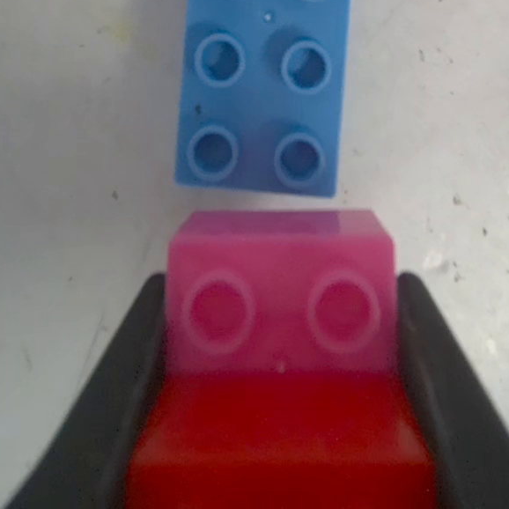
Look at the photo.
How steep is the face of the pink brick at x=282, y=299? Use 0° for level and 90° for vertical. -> 7°
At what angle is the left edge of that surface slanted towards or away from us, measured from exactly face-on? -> Away by 1°
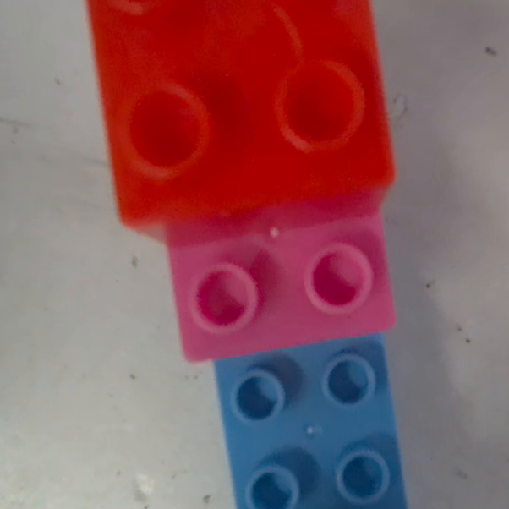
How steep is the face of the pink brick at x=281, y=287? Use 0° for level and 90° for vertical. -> 4°
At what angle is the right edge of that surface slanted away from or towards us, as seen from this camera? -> Towards by 6°
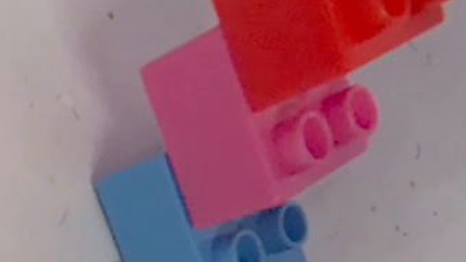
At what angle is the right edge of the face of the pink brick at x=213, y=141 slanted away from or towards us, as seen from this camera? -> Towards by 28°
